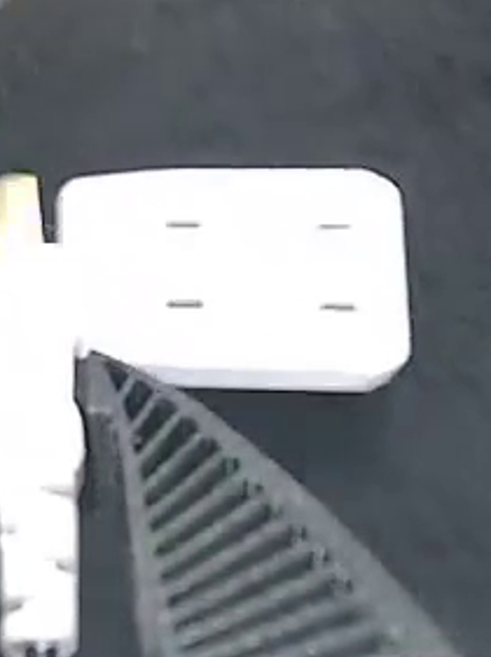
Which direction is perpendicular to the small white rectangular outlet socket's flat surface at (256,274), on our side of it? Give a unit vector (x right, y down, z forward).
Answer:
x=0.09, y=-0.19, z=-0.98
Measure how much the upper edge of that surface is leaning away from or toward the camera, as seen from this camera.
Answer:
away by 14 deg
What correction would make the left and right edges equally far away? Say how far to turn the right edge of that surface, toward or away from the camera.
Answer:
turn it toward the camera by 6 deg
